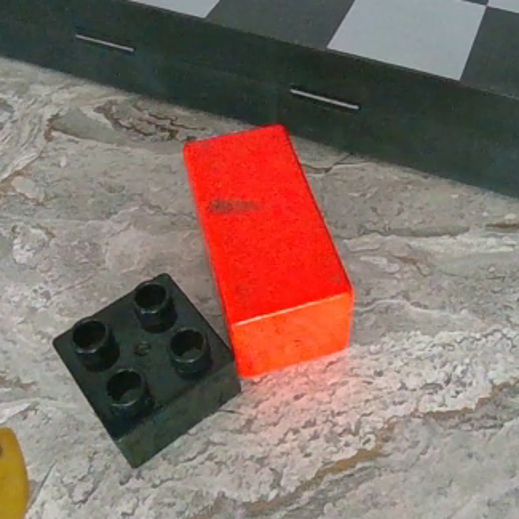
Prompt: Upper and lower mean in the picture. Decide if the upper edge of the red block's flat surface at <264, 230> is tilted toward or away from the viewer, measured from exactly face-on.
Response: Away.

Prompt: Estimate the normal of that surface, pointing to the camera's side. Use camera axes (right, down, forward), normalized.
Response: [-0.09, -0.55, -0.83]

